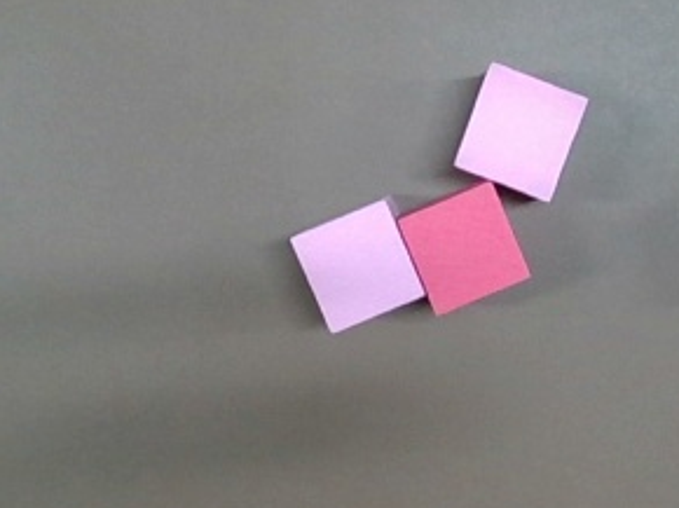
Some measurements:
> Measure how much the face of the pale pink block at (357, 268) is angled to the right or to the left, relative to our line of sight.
4 deg left
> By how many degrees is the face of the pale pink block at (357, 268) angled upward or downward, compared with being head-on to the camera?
6 deg down
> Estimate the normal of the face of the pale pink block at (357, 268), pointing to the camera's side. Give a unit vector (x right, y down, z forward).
(-0.09, 0.08, -0.99)
